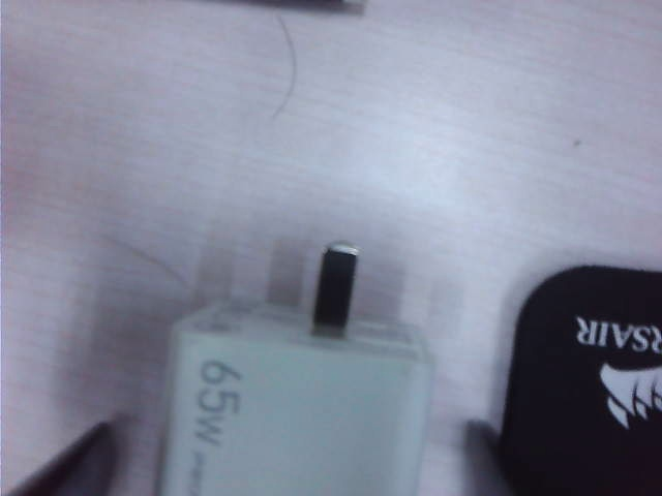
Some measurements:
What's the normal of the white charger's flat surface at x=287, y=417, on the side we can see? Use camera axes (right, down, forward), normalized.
[-0.02, 0.04, -1.00]
